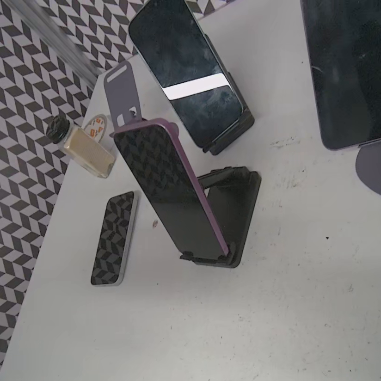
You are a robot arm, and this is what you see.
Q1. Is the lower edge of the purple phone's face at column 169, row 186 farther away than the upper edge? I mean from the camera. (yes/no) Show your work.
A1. Normal (right, down, forward): (-0.43, 0.62, -0.65)
Result: yes

